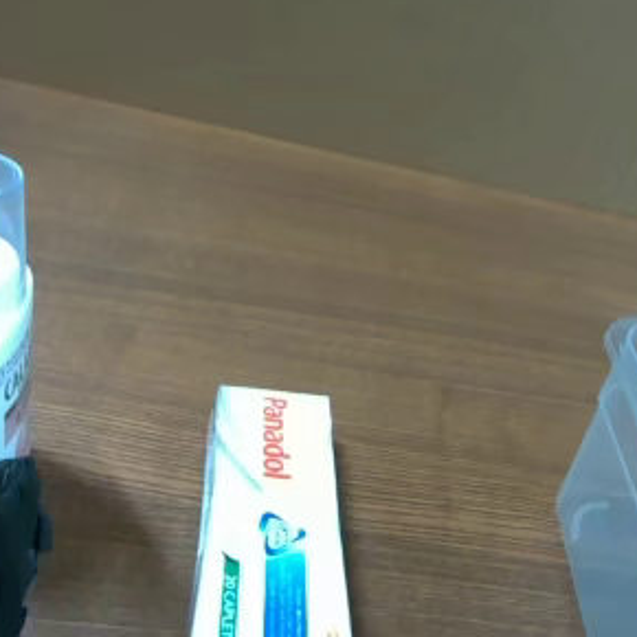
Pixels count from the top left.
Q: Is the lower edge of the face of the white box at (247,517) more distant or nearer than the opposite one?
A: Nearer
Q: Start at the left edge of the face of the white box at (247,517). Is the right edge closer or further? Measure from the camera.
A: Further
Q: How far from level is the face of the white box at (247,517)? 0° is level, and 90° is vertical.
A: 1 degree
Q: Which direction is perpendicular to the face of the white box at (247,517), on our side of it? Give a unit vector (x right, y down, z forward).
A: x=0.21, y=-0.79, z=-0.58
